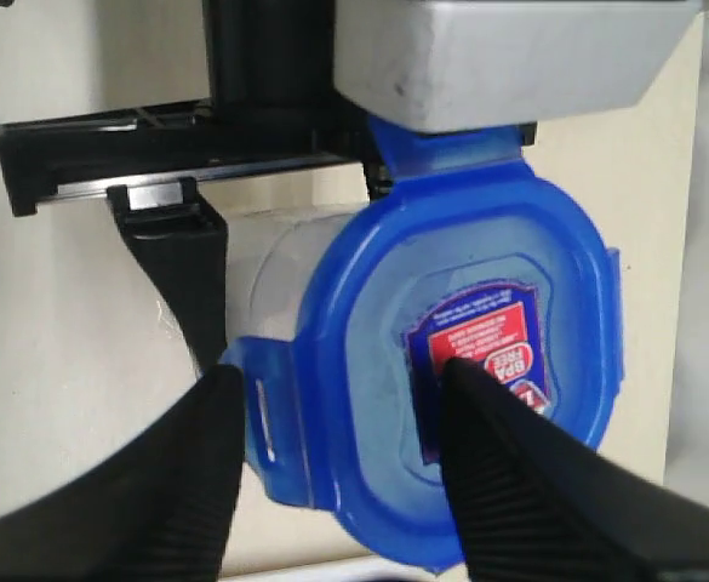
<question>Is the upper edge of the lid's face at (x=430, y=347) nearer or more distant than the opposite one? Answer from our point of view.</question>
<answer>nearer</answer>
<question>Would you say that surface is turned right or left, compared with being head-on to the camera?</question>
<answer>right</answer>
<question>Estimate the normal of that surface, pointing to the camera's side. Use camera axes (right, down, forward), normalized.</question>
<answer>[0.49, 0.17, -0.85]</answer>
